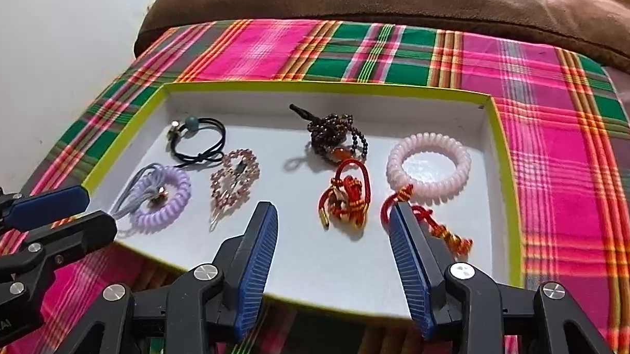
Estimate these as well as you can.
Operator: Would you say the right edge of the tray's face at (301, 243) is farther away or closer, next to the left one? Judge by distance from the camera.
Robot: Closer
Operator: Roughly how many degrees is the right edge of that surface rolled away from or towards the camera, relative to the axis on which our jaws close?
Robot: 7° towards the camera
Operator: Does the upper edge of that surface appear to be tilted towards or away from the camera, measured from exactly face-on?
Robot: Away from the camera
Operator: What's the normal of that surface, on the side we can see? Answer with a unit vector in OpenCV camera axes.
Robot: x=-0.16, y=-0.59, z=-0.79
